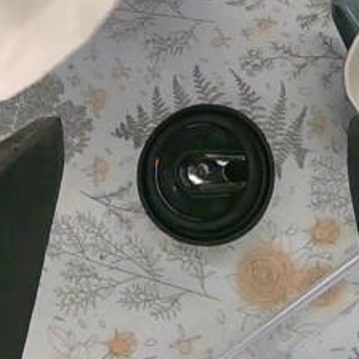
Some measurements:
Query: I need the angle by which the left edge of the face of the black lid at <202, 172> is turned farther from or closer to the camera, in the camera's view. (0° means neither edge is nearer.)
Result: Farther by 8°
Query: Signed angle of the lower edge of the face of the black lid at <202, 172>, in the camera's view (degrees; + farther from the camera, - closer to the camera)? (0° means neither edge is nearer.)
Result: -7
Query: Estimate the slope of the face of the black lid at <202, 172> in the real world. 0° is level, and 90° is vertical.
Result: 1°
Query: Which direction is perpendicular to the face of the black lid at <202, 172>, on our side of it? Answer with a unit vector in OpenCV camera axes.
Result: (-0.17, -0.10, -0.98)
